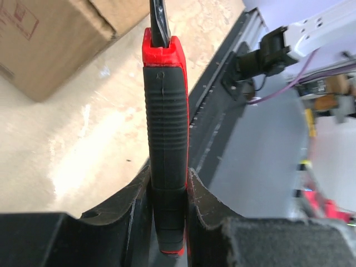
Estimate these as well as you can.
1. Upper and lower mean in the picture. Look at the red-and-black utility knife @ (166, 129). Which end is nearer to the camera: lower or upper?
upper
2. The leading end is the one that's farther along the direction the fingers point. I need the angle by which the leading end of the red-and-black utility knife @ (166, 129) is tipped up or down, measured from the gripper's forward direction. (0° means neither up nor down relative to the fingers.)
67° up
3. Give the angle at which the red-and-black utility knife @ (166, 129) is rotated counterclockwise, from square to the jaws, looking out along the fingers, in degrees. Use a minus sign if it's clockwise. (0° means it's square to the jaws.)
1
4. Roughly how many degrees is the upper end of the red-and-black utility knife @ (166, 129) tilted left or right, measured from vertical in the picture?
2° left
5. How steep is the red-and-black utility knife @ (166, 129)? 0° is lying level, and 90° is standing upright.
25°
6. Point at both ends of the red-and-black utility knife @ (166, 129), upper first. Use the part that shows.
(162, 0) and (172, 255)
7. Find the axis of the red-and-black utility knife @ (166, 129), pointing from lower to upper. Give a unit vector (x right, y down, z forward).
(-0.01, -0.91, -0.42)
